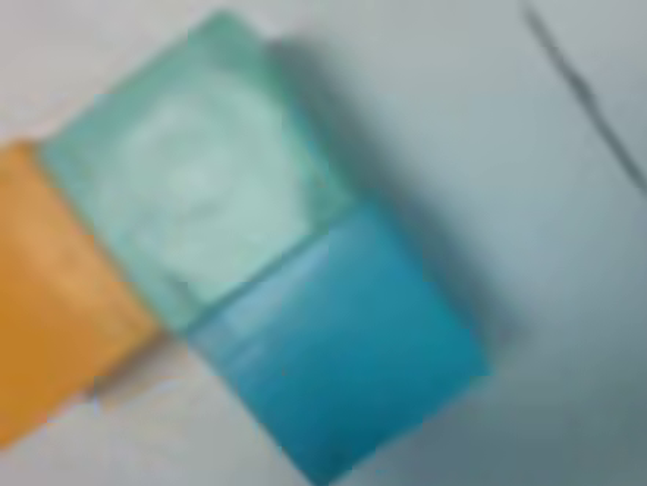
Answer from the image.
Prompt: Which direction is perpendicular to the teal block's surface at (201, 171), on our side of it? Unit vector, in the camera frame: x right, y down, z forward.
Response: (-0.11, 0.07, -0.99)

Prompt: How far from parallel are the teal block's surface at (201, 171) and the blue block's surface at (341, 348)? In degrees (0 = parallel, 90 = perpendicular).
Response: 3 degrees

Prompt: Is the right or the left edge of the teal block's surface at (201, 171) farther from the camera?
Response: Left

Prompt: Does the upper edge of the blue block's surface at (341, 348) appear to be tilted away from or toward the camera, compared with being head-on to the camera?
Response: Toward

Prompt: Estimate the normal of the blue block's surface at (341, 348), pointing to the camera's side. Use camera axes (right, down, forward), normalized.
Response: (-0.06, 0.09, -0.99)

